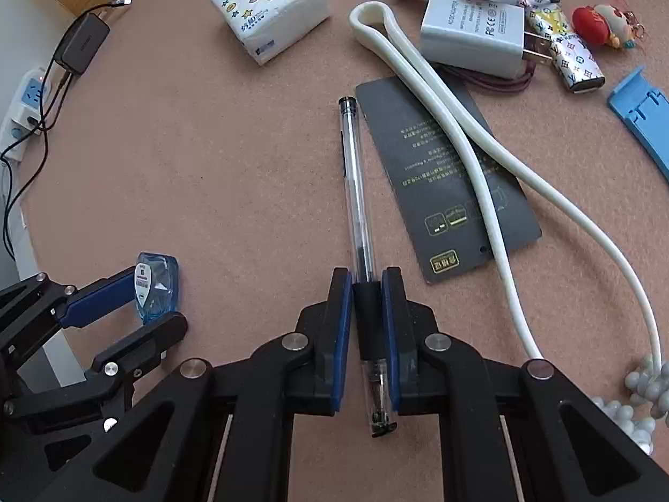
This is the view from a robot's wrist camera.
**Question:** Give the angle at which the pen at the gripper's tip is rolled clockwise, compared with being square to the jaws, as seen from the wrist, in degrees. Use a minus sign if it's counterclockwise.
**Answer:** -7

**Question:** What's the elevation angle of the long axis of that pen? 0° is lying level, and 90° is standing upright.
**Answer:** 2 deg

